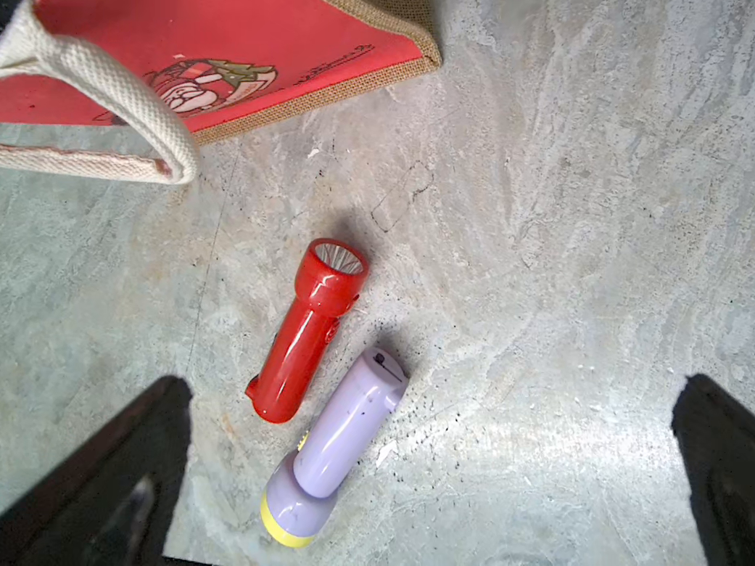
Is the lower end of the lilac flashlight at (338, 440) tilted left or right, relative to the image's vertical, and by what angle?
left by 34°
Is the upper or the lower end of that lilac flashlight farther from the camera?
lower
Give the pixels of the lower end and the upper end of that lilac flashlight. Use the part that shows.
(273, 538) and (393, 358)
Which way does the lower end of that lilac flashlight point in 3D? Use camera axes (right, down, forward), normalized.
(-0.56, 0.76, 0.33)
